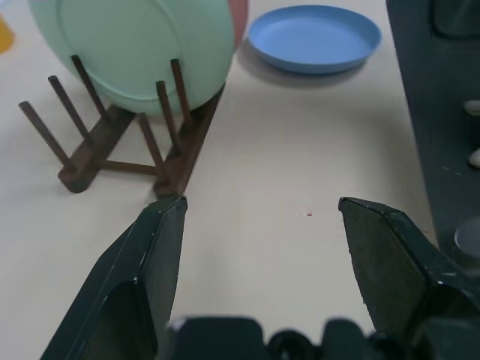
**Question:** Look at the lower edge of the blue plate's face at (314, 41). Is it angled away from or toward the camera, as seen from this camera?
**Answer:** toward

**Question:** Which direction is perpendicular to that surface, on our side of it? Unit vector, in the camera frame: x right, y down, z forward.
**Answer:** x=-0.06, y=-0.59, z=-0.80

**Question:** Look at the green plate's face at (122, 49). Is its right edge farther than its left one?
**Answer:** no

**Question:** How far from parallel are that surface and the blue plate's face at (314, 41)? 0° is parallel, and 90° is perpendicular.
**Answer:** 86°

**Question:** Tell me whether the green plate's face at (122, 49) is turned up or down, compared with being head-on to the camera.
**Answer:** down

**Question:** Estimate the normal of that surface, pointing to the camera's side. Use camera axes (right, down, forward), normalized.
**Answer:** x=-0.15, y=0.75, z=-0.64

